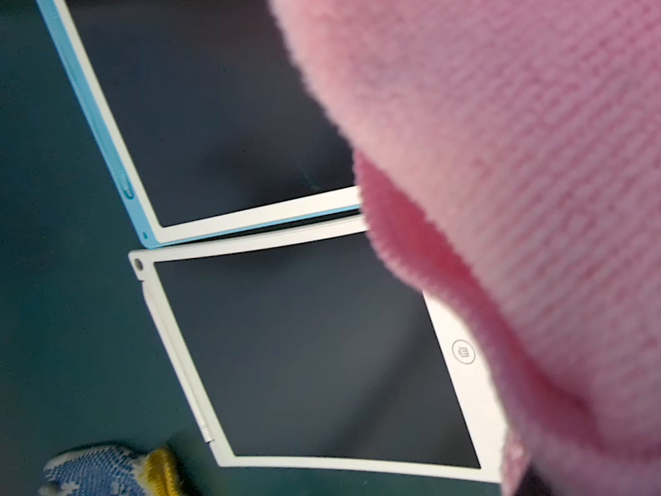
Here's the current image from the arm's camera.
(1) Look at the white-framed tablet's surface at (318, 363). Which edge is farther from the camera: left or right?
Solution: The left edge
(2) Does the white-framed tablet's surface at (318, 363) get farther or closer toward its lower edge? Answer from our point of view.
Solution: Farther
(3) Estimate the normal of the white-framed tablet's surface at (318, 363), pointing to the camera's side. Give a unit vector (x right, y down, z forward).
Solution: x=-0.69, y=0.41, z=-0.60
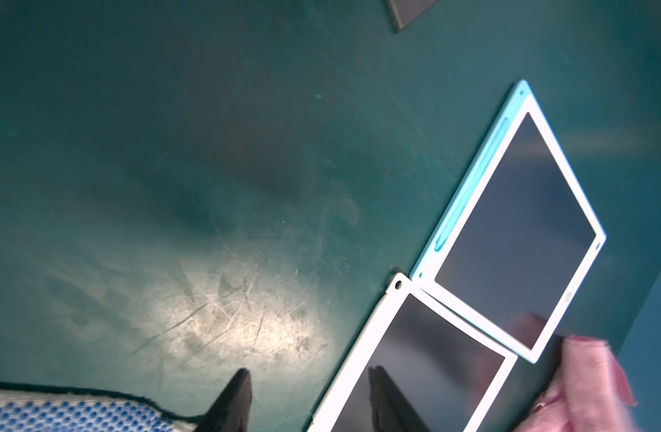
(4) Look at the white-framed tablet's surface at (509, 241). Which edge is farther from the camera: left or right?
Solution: The right edge
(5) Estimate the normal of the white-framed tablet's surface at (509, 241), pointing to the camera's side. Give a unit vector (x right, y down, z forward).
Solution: x=0.42, y=0.22, z=-0.88
